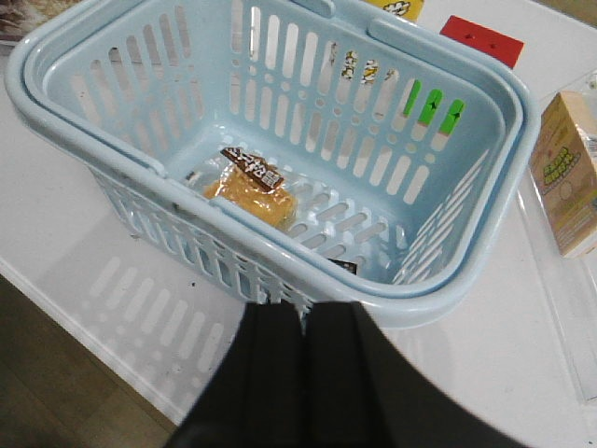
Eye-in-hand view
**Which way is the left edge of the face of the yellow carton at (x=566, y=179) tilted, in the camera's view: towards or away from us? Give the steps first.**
Normal (right, down, forward): (-0.99, -0.06, -0.10)
Result: away

